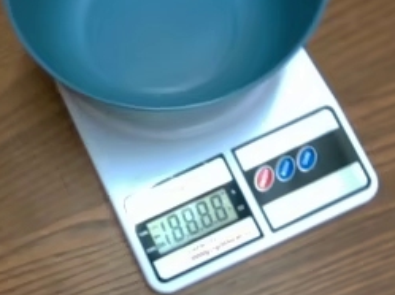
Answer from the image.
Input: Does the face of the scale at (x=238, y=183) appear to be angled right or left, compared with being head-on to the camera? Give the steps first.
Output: Normal (right, down, forward): x=0.11, y=-0.21, z=-0.97
Result: right
